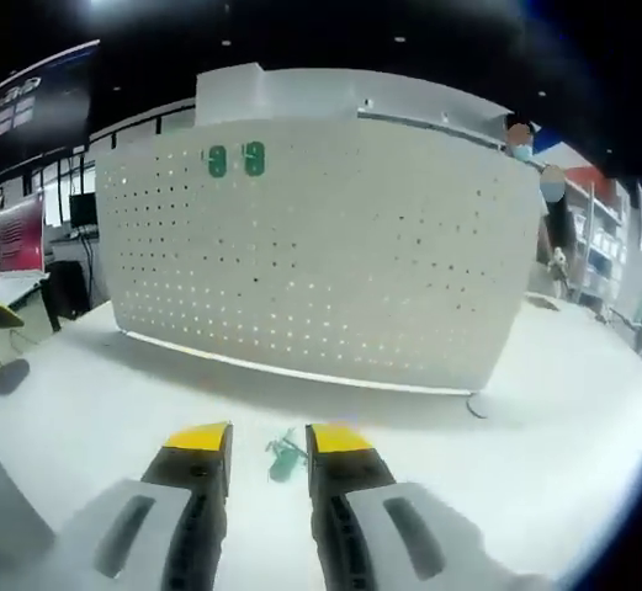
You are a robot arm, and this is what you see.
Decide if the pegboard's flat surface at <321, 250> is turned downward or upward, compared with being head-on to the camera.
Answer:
down
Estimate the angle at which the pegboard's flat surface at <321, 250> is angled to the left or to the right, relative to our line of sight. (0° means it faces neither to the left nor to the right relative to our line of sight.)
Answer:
left by 6 degrees
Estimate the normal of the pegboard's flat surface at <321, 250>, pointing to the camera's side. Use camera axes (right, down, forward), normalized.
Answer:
[-0.10, 0.37, -0.92]
